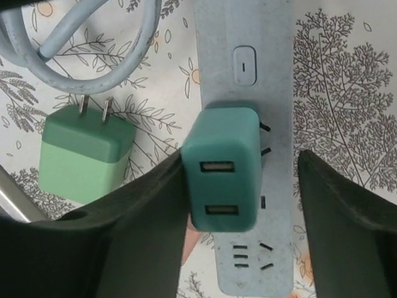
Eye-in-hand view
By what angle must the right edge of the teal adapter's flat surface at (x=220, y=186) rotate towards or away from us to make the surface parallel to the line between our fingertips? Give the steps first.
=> Normal (right, down, forward): (-0.18, 0.41, -0.89)
Line between the fingertips: (0.99, 0.01, -0.15)
Result: turn it 2° away from us
